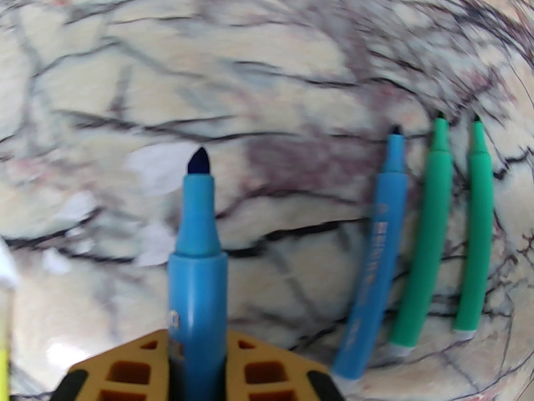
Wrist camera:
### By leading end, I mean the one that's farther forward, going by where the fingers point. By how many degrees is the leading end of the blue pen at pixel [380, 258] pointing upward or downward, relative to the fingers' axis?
Upward by 49 deg.

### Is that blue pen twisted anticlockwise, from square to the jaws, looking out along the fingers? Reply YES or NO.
NO

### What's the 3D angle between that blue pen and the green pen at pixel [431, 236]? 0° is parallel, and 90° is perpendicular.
3 deg.

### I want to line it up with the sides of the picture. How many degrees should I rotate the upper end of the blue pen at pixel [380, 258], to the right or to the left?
Turn it to the left by 12 deg.

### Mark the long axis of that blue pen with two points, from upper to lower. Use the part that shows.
[395, 126] and [343, 382]

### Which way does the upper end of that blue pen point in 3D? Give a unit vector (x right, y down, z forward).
x=0.21, y=-0.96, z=0.16

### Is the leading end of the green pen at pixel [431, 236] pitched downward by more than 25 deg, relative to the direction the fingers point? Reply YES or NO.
NO

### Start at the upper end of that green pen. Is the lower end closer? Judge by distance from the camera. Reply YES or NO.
YES

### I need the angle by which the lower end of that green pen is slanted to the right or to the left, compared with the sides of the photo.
To the left by 10 deg.

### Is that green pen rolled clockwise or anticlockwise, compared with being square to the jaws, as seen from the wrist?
Clockwise.

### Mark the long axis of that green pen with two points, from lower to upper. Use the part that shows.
[397, 355] and [439, 111]

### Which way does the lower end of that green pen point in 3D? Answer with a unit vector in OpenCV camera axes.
x=-0.25, y=0.95, z=-0.17

